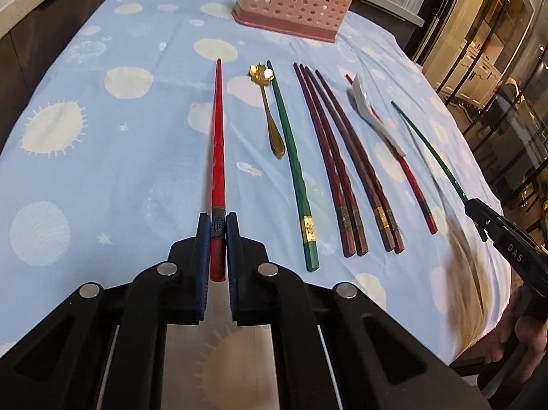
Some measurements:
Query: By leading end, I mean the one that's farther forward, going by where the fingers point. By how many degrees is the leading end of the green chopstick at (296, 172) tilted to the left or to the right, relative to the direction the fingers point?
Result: 0°
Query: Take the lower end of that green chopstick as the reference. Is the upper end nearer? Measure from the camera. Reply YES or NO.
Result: NO
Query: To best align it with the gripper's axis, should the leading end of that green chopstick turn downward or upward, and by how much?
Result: turn it 37° downward
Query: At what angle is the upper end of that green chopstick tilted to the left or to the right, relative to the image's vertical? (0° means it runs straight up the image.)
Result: 12° to the left
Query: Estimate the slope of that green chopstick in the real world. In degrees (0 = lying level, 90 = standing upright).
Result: 1°
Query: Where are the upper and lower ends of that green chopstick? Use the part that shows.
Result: (272, 75) and (313, 271)
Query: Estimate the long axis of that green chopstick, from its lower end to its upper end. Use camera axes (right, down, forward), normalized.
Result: x=-0.12, y=-0.89, z=0.43
